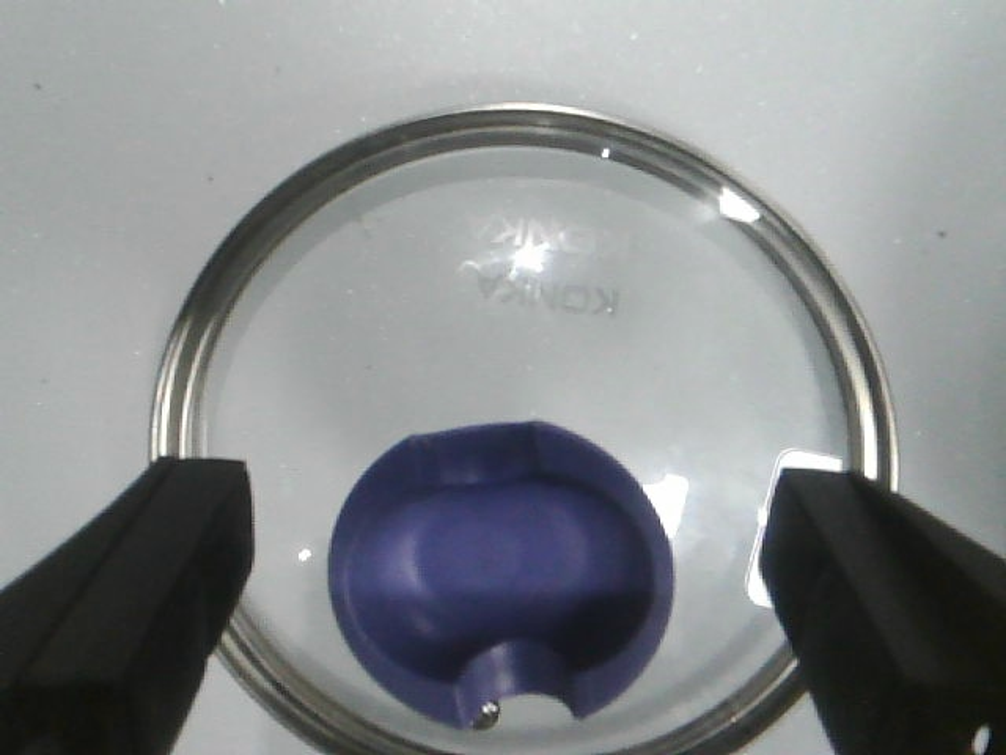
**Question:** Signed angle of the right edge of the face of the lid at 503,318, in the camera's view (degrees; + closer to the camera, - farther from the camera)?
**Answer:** 4

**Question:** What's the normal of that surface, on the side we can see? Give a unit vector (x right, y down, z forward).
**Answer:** [-0.07, 0.21, -0.97]

